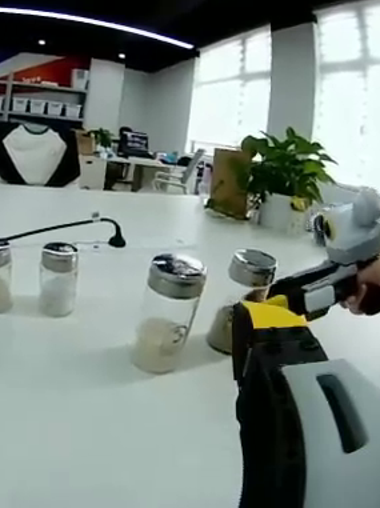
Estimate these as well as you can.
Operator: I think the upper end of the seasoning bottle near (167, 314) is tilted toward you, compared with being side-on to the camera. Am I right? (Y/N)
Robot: Y
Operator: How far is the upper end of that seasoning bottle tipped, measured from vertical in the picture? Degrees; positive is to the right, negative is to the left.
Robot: 16
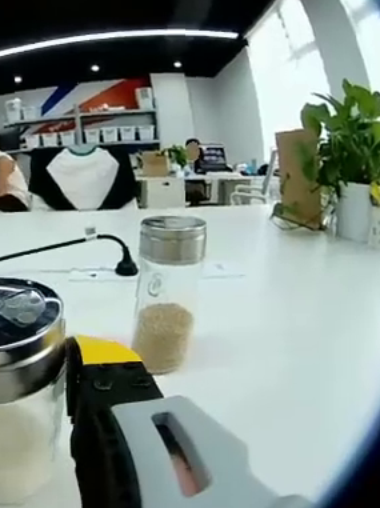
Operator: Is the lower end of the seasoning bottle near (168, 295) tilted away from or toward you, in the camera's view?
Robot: Away
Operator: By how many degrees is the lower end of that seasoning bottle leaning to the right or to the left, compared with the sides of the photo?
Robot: Left by 7°
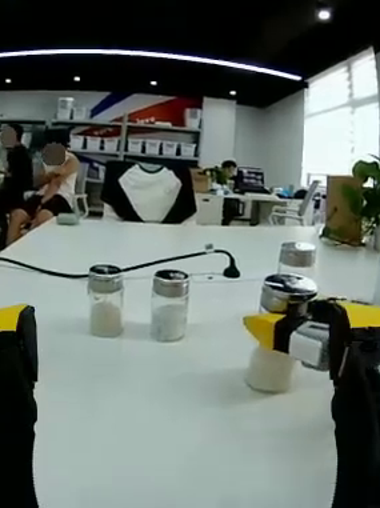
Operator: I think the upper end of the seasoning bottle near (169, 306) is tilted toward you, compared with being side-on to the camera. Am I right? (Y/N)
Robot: Y
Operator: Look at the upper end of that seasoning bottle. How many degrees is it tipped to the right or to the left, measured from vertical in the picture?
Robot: Right by 3°
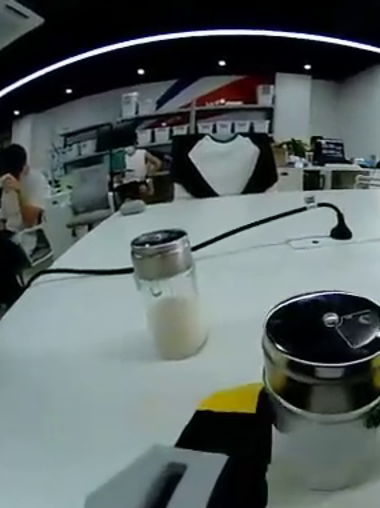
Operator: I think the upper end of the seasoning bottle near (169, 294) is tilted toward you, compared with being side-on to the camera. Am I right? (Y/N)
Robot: Y
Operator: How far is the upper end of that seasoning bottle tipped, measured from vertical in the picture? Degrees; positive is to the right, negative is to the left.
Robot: -13
